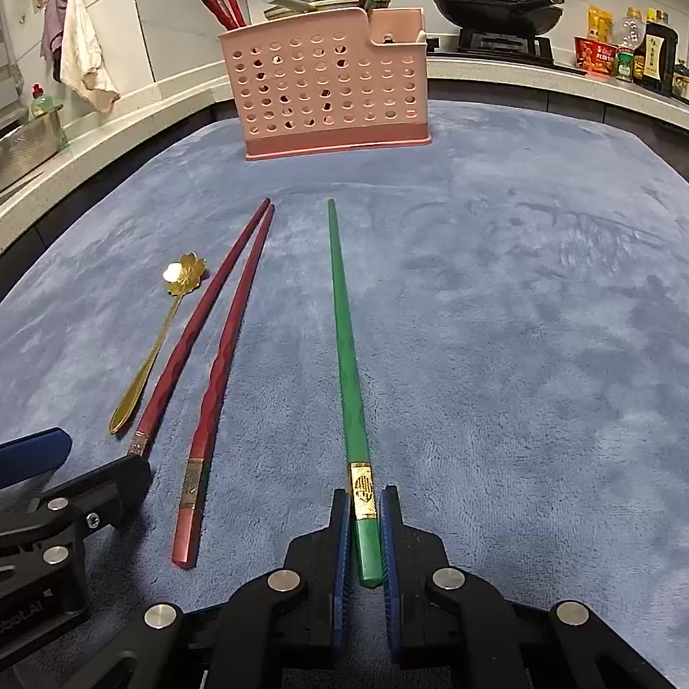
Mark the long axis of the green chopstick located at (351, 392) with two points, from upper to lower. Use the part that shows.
(331, 198) and (374, 587)

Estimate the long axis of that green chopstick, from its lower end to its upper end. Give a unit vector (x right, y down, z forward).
x=-0.07, y=-0.68, z=0.73

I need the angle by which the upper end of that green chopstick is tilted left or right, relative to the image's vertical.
6 degrees left

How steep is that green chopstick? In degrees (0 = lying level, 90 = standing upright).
2 degrees

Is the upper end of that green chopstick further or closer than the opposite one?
further

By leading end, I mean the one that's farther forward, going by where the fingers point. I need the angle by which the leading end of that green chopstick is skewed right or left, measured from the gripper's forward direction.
8 degrees left

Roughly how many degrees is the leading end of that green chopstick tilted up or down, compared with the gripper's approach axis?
37 degrees up

